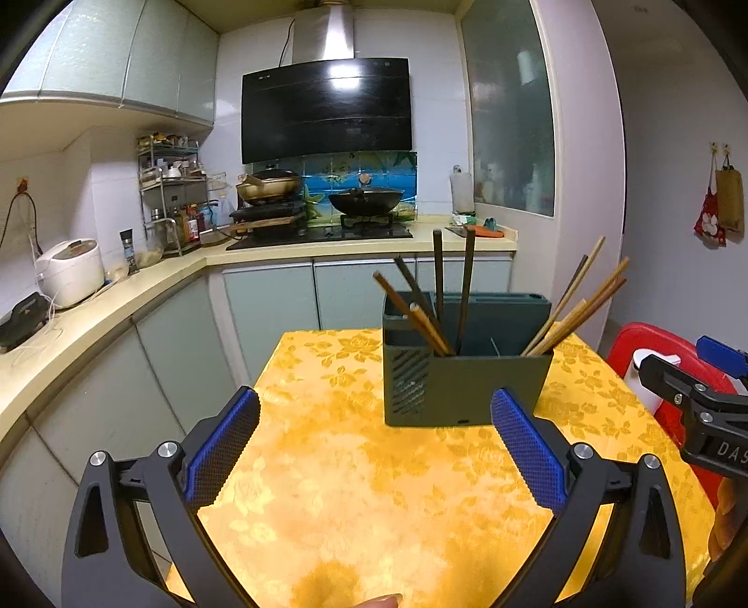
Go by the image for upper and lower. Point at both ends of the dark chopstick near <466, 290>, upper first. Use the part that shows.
<471, 225> and <457, 355>
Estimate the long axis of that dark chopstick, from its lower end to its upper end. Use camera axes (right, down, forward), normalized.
[-0.09, -0.80, -0.59]
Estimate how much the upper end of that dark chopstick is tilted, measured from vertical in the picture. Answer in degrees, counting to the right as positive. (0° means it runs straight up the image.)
6
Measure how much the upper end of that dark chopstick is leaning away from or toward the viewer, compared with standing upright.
14 degrees toward the viewer
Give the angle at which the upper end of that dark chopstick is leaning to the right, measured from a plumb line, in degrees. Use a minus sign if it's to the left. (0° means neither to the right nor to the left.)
1
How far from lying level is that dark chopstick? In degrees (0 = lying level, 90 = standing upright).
76 degrees
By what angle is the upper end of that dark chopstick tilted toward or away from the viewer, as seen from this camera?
35 degrees toward the viewer
